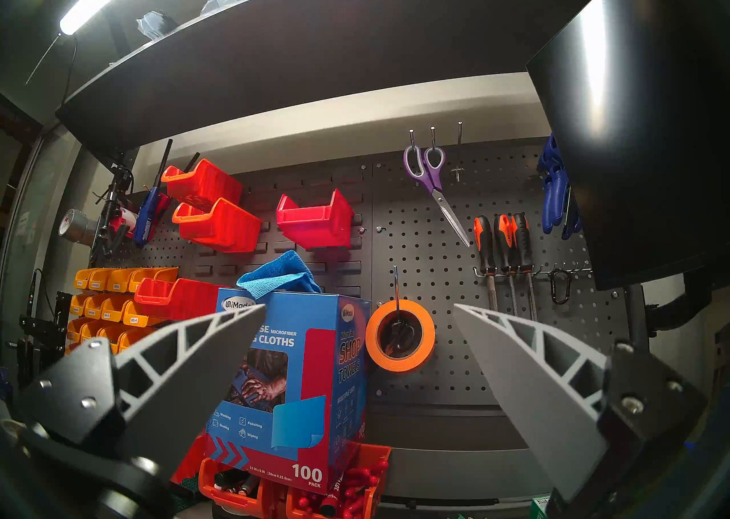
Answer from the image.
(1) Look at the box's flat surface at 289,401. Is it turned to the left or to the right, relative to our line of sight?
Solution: To the left
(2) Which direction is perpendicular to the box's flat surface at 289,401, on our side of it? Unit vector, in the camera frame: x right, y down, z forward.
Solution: x=-0.22, y=-0.18, z=-0.96
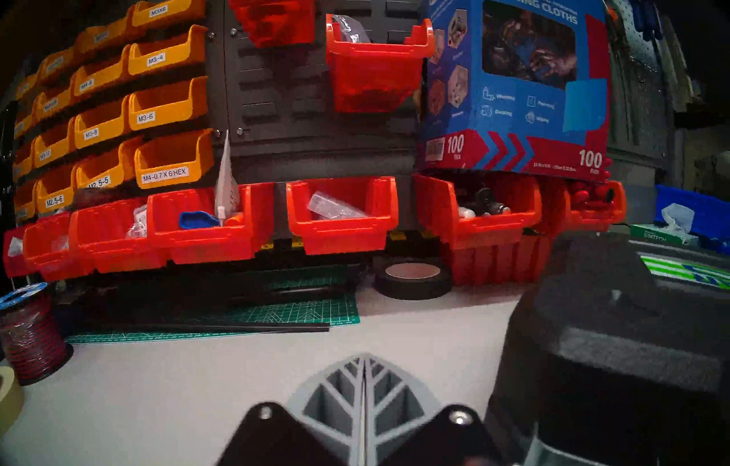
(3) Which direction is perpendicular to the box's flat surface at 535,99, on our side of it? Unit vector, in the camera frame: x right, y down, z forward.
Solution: x=0.11, y=0.23, z=-0.97
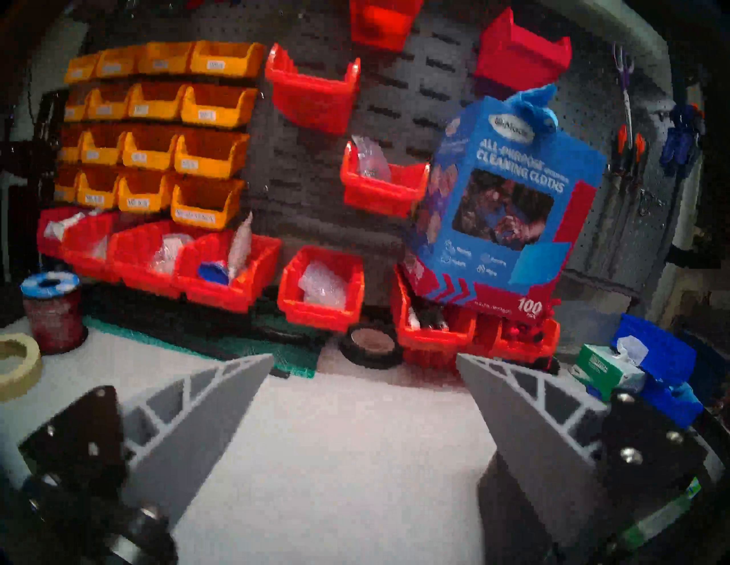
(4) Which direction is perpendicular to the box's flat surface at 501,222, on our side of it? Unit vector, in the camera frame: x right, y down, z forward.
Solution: x=0.00, y=0.33, z=-0.94
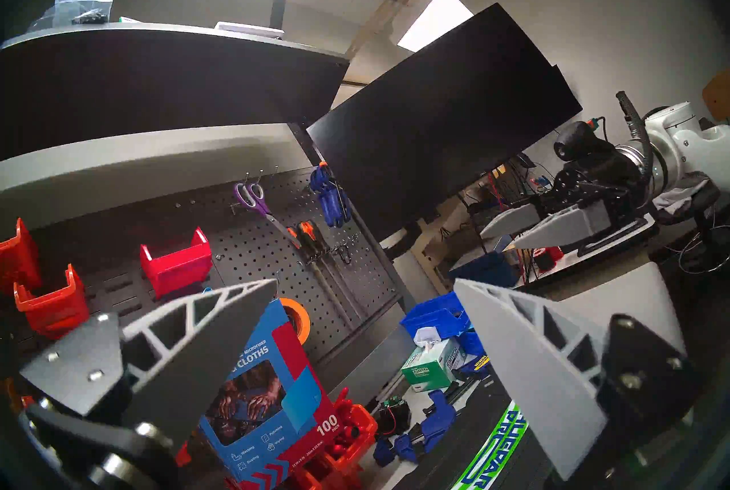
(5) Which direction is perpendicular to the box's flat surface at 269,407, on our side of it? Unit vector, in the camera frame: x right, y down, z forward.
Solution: x=0.62, y=-0.35, z=-0.70
